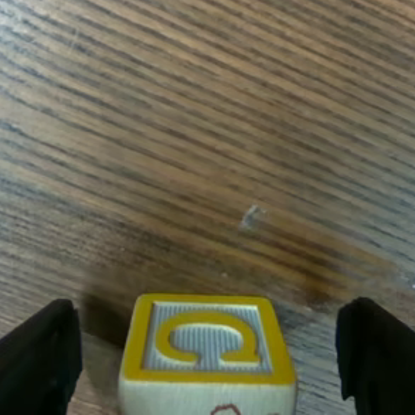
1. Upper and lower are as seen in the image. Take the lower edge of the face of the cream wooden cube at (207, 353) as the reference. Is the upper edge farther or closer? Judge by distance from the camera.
Farther.
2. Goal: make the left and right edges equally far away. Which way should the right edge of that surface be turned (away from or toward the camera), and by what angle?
Turn it toward the camera by 3 degrees.
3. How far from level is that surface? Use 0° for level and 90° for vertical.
82 degrees.
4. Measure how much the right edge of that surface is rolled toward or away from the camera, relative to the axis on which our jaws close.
Away by 2 degrees.
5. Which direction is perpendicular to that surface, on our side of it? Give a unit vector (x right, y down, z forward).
(0.03, -0.91, -0.42)
